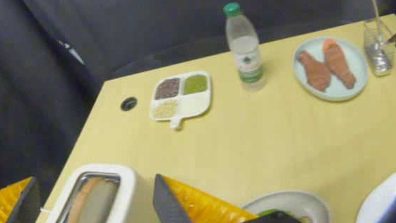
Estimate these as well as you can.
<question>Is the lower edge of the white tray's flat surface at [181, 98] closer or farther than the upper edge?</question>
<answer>closer</answer>
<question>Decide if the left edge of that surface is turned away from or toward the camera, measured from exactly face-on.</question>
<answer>away</answer>
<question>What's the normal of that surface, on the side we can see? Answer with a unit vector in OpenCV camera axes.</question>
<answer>[-0.29, -0.61, -0.74]</answer>
